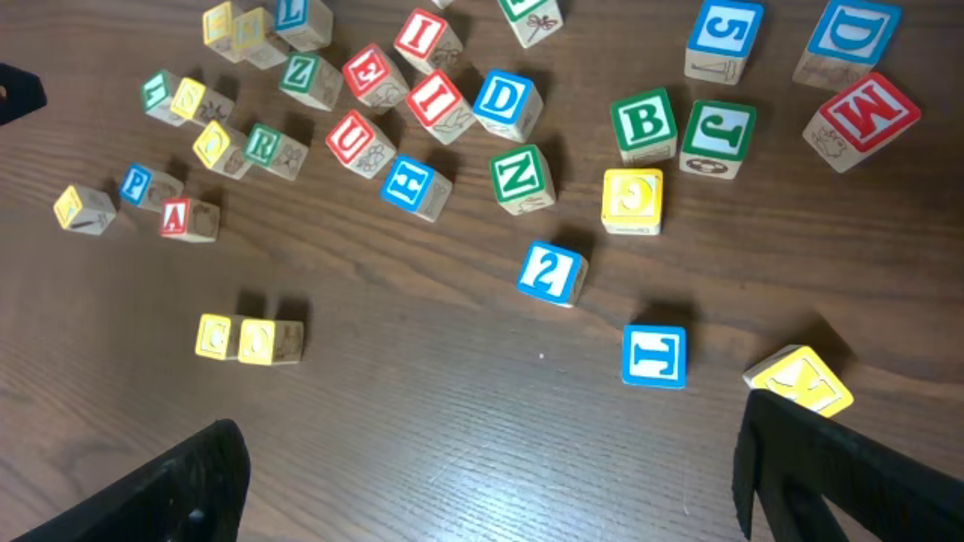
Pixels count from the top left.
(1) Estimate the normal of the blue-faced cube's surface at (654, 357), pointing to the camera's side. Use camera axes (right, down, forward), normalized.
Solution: [-0.36, -0.14, -0.92]
